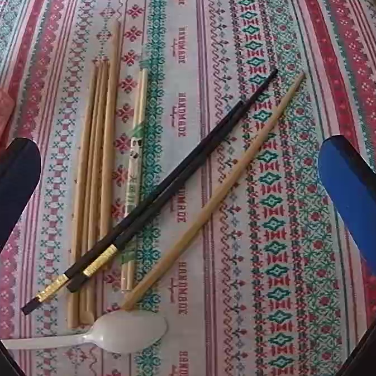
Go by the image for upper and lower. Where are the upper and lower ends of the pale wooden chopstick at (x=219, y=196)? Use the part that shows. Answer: (x=302, y=72) and (x=123, y=309)
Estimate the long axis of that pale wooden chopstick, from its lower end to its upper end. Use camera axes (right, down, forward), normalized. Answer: [0.61, -0.79, 0.11]
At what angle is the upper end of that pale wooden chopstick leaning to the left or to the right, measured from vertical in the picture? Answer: 37° right
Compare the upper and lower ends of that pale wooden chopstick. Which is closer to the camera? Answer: Lower
